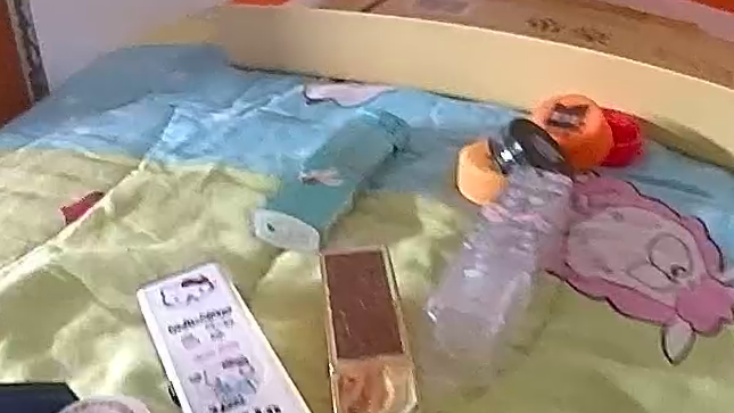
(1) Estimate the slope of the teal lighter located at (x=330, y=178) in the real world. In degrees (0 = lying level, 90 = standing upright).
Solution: 2 deg
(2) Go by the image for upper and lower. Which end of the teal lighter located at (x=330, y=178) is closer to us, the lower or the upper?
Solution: The lower end
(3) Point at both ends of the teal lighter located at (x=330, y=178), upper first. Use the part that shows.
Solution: (x=394, y=112) and (x=268, y=246)
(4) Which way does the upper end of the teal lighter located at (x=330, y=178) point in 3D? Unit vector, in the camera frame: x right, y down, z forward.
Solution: x=0.40, y=-0.51, z=0.76
